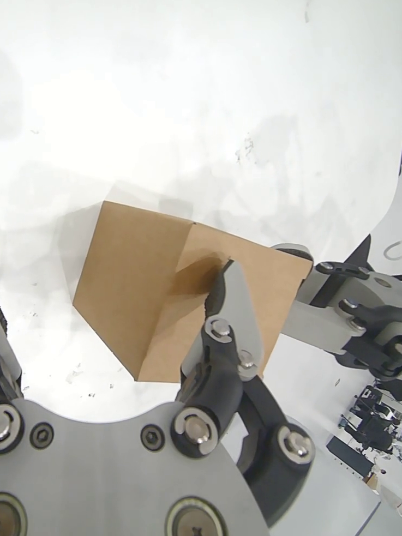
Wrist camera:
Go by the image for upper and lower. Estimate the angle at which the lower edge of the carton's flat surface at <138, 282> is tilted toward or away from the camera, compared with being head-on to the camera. toward by 7°
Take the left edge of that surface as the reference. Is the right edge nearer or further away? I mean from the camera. nearer
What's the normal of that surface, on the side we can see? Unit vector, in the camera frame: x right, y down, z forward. (-0.60, -0.11, -0.79)
